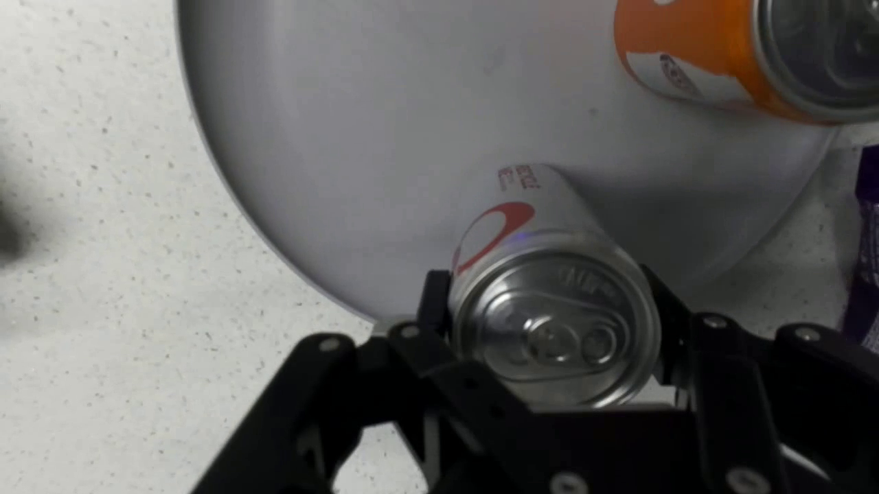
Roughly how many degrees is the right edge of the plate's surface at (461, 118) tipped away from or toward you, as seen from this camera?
2 degrees toward me.
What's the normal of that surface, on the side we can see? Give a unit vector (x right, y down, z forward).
[-0.08, 0.35, -0.93]
